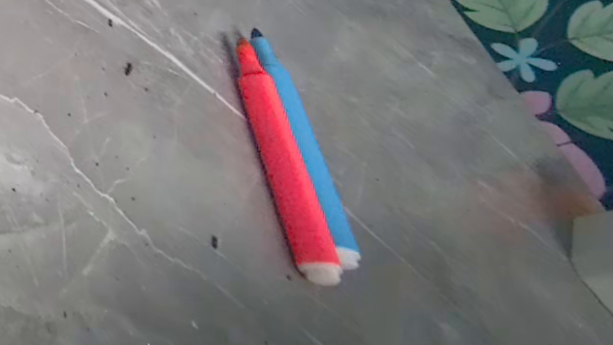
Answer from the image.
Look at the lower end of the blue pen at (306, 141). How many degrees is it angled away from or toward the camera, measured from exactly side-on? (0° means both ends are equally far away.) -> 26 deg toward
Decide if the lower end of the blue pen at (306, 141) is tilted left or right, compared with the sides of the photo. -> Right
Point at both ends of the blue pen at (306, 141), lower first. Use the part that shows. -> (358, 270) and (260, 28)
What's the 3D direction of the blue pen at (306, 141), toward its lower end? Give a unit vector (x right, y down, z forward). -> x=0.20, y=0.89, z=-0.41
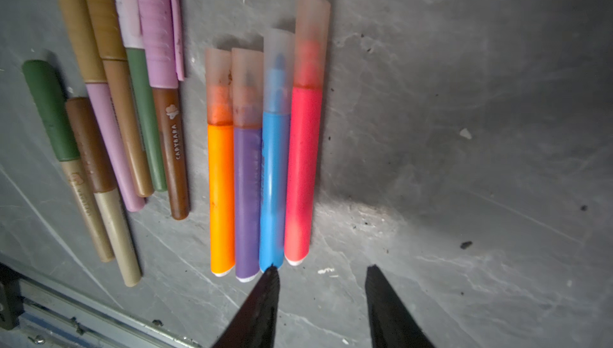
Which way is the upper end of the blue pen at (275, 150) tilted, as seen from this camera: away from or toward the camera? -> Toward
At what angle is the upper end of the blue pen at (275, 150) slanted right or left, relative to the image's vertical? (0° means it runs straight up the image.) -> 2 deg right
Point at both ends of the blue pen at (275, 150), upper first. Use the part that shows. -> (280, 29) and (270, 270)
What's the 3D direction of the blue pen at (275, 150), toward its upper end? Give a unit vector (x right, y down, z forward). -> x=0.08, y=-0.94, z=-0.34
